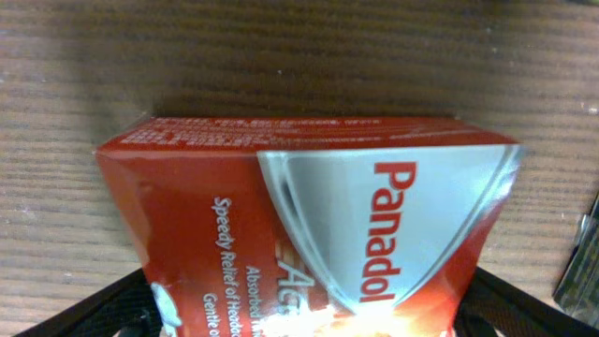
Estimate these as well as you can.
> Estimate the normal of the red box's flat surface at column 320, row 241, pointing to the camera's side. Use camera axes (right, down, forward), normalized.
(0.06, 0.34, -0.94)
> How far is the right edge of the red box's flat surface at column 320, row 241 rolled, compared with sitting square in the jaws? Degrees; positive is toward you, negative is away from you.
-4
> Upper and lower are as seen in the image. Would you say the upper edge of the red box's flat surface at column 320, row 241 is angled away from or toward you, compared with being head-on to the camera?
toward
